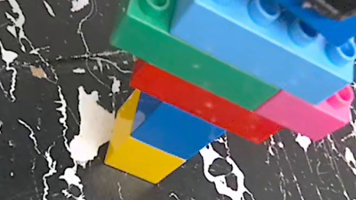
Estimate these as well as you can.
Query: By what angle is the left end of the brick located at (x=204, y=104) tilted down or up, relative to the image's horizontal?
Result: Up by 25°.
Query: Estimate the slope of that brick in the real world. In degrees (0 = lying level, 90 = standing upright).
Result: 1°.
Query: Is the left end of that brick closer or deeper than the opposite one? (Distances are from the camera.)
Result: Closer.
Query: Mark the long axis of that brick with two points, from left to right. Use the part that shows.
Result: (x=133, y=71) and (x=277, y=138)
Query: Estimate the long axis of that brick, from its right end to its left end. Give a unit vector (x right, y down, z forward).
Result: x=-0.88, y=-0.38, z=-0.27
